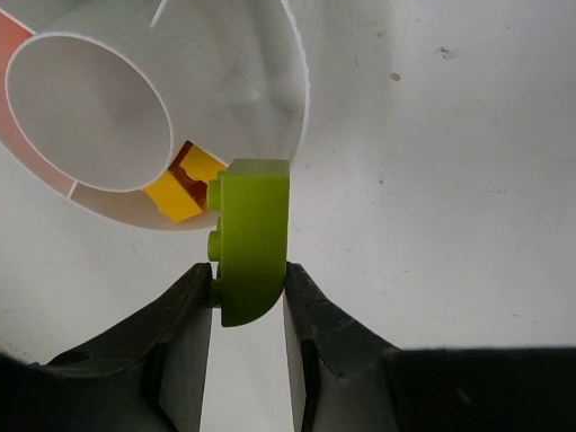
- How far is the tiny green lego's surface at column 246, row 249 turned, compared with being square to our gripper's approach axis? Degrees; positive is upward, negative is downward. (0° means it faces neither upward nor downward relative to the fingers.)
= 33
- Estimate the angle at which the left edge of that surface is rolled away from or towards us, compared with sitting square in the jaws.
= 0°
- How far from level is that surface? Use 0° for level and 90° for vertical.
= 26°
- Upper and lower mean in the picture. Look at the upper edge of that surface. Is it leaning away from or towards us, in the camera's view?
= towards
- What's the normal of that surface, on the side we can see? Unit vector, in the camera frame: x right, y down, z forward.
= x=0.06, y=0.30, z=-0.95
